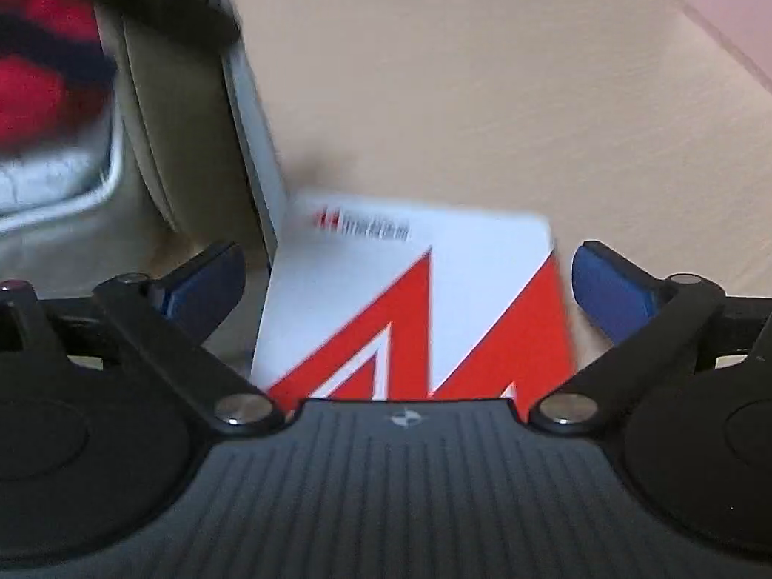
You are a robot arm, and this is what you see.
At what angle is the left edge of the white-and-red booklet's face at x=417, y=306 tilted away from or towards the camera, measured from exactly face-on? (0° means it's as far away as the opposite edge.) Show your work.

Normal (right, down, forward): (0.05, -0.42, -0.91)
Result: Towards the camera by 6°

